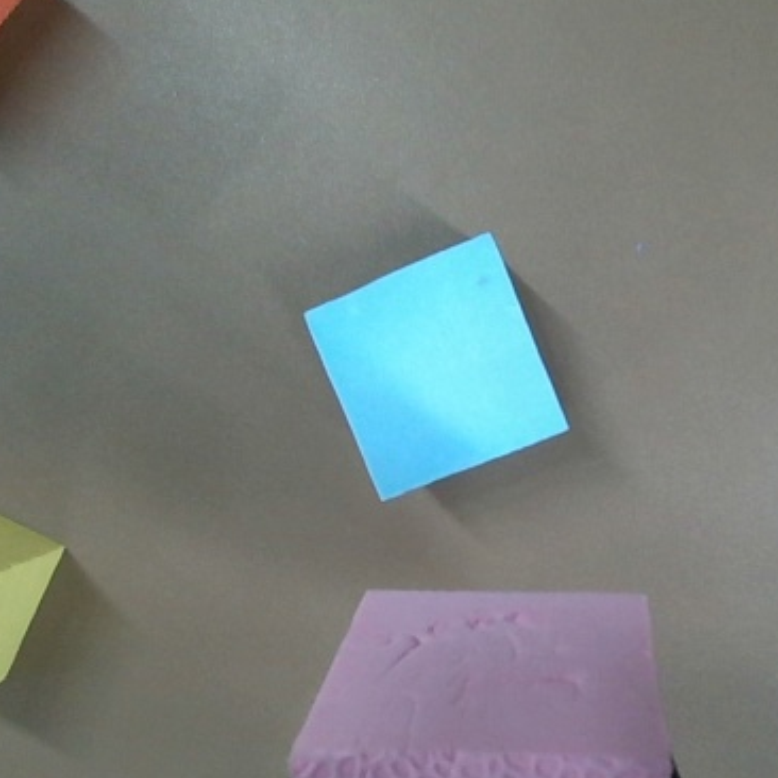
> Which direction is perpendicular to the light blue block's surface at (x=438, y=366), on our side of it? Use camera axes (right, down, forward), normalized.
[-0.18, 0.05, -0.98]
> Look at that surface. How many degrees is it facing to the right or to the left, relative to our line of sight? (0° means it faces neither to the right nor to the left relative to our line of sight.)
Left by 7°
